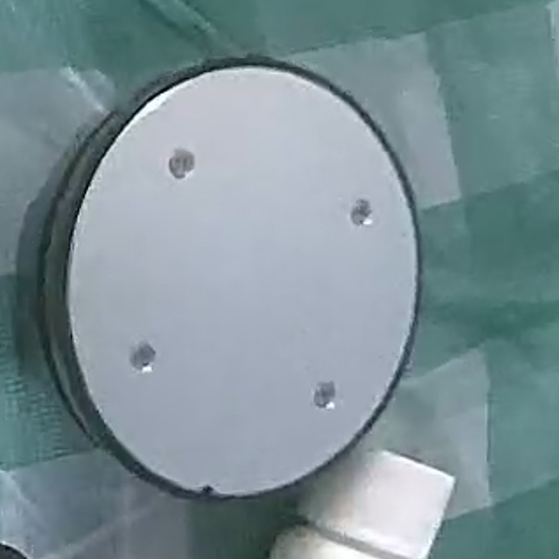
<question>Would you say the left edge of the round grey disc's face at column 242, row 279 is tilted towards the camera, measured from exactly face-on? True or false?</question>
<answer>true</answer>
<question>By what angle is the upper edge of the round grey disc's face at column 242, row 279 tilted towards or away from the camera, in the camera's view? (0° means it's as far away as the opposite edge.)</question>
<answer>3° towards the camera</answer>
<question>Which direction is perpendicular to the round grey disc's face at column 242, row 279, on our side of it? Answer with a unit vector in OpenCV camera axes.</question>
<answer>x=0.48, y=0.04, z=-0.88</answer>
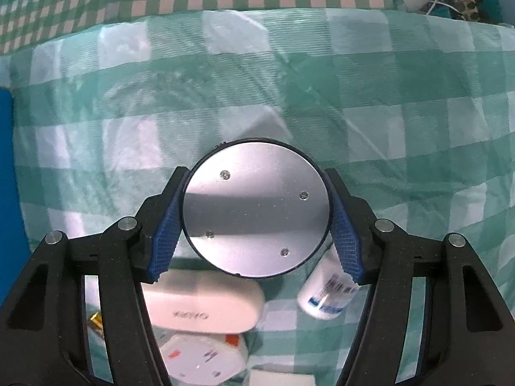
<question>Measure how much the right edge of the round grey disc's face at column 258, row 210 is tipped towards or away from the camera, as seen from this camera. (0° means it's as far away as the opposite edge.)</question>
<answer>0°</answer>
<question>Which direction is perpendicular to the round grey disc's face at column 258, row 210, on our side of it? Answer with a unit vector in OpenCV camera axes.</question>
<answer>x=0.00, y=0.13, z=-0.99</answer>
